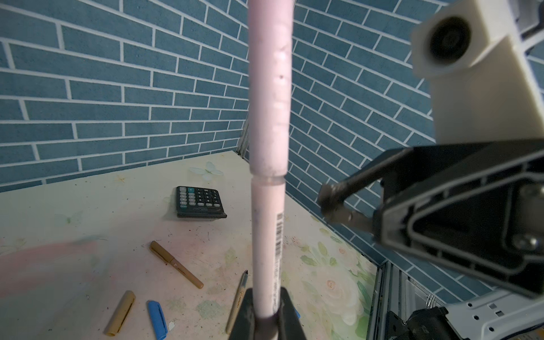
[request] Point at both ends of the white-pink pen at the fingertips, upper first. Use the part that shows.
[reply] (272, 0) and (265, 326)
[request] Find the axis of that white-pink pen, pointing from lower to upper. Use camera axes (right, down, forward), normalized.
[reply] x=0.02, y=-0.98, z=-0.20
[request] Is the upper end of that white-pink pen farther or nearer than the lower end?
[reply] nearer
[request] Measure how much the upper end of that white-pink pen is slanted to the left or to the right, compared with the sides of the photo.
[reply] 1° right
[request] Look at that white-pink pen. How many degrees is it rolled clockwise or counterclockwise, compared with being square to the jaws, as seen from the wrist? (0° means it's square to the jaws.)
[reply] 1° CW
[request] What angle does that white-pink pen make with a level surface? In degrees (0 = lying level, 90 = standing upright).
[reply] 63°
